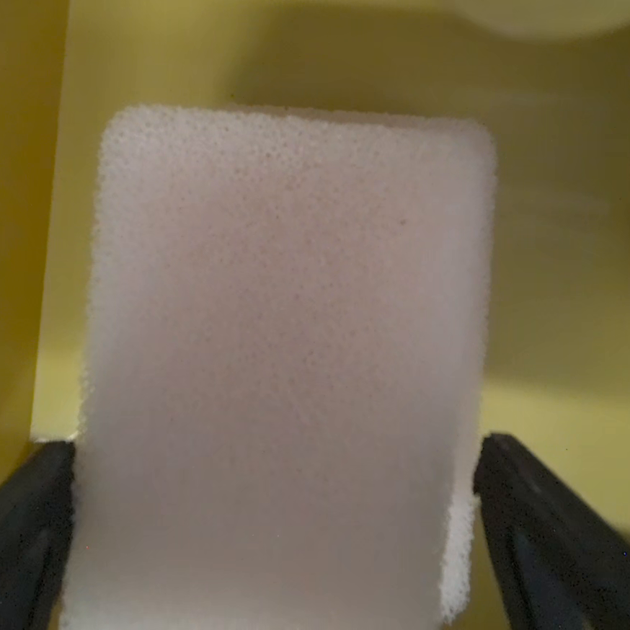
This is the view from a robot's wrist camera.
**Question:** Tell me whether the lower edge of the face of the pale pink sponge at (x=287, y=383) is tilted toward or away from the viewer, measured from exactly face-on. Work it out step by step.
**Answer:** Normal (right, down, forward): [0.06, 0.21, -0.98]
Result: Away.

